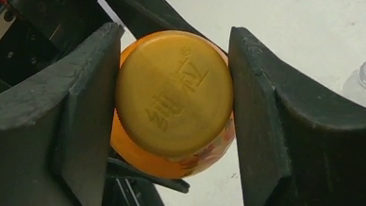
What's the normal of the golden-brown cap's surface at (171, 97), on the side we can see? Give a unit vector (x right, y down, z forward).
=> x=0.04, y=0.01, z=-1.00
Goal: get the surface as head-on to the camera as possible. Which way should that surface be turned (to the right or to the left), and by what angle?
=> Turn it 1° to the left.
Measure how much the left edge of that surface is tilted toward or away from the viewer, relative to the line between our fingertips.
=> 2° toward the viewer.
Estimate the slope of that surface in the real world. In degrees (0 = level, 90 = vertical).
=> 31°.
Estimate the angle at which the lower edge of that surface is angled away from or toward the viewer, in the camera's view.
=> 0°.
